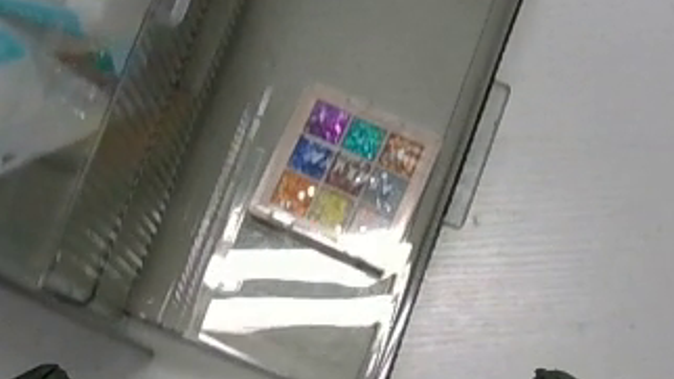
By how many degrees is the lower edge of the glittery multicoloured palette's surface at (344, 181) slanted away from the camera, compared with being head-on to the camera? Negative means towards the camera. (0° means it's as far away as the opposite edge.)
-15

